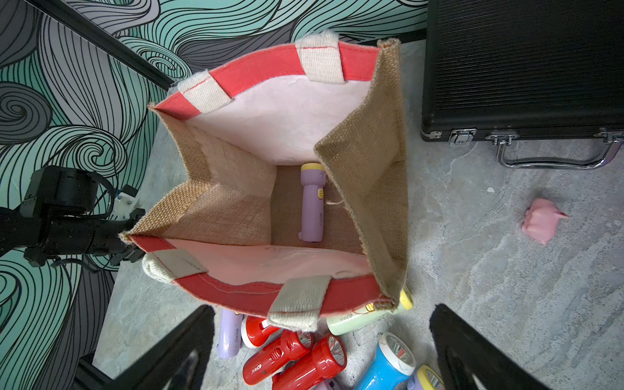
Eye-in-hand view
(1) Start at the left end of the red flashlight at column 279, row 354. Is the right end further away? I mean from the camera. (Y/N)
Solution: N
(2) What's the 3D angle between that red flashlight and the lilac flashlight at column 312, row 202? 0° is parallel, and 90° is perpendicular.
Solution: 56°
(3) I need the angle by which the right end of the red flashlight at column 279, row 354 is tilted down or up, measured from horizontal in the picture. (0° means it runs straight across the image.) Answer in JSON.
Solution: {"direction": "up", "degrees": 32}
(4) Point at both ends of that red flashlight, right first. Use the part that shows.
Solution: column 311, row 334 and column 243, row 377
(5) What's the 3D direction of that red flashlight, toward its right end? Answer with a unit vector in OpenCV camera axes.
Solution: (0.78, -0.58, -0.22)
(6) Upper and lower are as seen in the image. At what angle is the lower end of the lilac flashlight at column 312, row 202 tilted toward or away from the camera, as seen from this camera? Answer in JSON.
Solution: {"direction": "toward", "degrees": 5}
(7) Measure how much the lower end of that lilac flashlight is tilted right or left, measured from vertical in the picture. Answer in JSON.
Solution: {"direction": "none", "degrees": 0}
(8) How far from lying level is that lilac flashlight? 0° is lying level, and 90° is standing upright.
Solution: 6°
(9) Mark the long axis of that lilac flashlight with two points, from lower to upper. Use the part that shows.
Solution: column 312, row 241 and column 313, row 162
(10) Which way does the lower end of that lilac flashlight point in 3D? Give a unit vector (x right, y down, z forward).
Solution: (-0.01, 0.99, -0.12)
